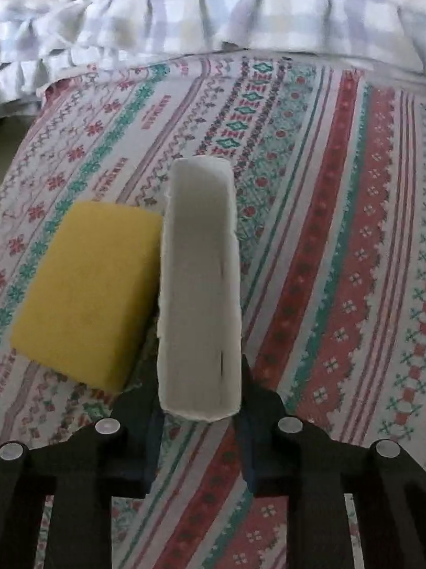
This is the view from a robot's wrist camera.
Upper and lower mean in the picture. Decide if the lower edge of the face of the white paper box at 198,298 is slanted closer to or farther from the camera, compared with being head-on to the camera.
closer
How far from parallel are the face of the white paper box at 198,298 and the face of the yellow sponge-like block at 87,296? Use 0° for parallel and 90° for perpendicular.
8°
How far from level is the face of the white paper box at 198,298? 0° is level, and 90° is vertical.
9°
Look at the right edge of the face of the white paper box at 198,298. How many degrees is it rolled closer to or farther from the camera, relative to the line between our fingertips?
closer by 5°
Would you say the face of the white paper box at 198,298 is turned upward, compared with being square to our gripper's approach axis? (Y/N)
Y
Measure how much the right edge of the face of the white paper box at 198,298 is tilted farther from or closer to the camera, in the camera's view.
closer by 4°
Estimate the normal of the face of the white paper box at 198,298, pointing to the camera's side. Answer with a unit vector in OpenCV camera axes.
x=-0.03, y=-0.31, z=-0.95
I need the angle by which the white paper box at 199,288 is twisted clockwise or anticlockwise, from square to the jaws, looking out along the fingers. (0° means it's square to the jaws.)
anticlockwise by 1°
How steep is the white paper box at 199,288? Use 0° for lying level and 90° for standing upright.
4°
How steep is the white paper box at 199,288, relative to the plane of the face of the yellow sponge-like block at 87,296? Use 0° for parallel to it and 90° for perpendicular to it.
3°
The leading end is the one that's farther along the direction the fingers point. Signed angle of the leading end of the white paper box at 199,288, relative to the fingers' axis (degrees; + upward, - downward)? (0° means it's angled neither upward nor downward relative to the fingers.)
57
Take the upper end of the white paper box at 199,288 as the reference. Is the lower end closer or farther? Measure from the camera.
closer
